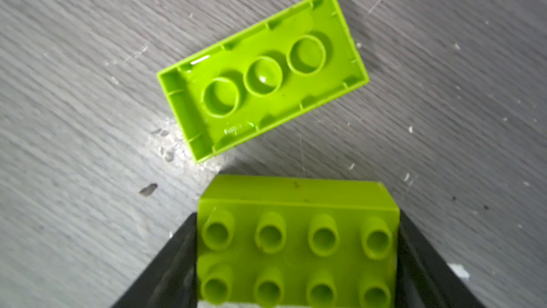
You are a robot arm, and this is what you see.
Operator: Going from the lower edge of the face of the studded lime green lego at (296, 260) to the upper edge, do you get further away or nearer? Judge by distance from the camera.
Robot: nearer
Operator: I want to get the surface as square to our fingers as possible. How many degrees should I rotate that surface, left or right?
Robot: turn it right by 2 degrees
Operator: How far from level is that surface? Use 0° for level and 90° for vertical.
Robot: 5 degrees
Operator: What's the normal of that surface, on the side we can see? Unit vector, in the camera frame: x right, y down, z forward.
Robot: [-0.11, 0.22, -0.97]
